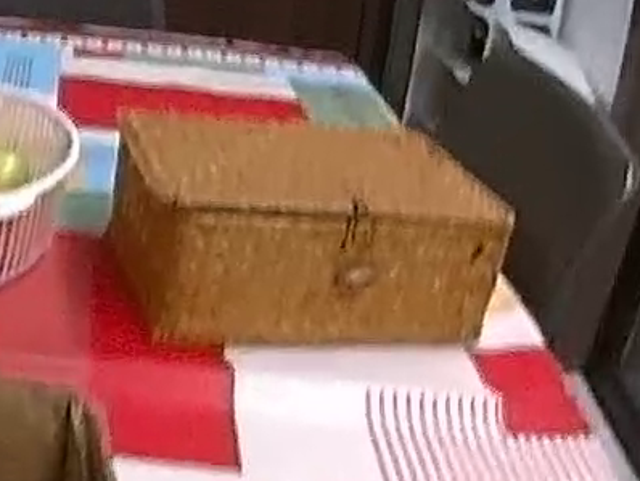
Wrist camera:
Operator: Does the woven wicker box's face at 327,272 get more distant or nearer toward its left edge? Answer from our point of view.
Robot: Nearer
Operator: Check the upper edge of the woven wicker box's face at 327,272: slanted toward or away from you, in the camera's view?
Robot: Toward
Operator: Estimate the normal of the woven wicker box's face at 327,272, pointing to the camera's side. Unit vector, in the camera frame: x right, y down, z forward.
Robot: (0.36, 0.43, -0.83)
